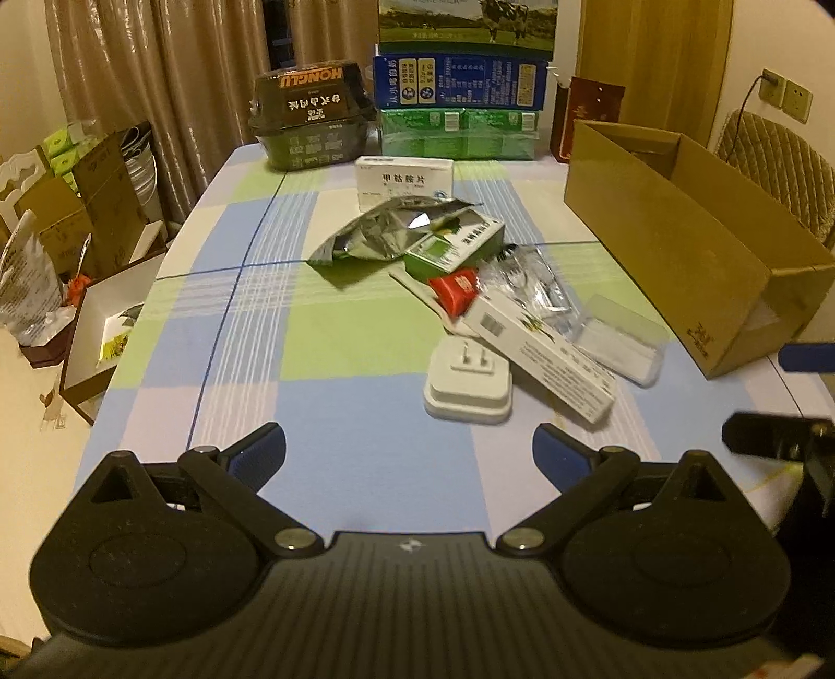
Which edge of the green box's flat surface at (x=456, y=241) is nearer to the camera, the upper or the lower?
the lower edge
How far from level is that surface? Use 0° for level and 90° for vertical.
2 deg
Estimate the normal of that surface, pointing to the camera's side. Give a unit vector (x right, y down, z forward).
(0.00, -0.65, -0.76)
